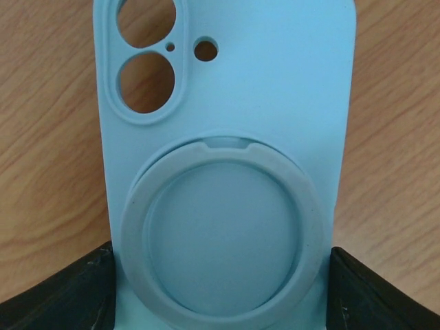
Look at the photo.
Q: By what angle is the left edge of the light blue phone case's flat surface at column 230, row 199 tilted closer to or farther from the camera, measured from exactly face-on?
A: Closer by 3°.
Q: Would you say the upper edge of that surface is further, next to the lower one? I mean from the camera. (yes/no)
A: No.
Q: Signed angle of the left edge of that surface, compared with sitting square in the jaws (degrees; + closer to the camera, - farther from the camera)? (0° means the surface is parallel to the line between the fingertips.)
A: 2
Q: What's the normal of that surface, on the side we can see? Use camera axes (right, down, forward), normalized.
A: (0.01, 0.08, -1.00)
